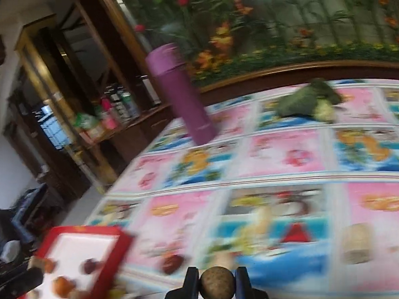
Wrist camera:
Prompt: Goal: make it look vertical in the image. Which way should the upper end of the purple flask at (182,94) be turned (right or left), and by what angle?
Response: Turn it 29 degrees right.

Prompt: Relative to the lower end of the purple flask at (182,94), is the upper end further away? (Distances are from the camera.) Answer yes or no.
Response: No.

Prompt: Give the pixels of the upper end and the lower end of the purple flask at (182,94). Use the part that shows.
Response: (156,48) and (207,142)

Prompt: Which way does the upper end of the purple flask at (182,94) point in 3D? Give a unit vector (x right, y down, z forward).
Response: [-0.43, -0.81, -0.40]

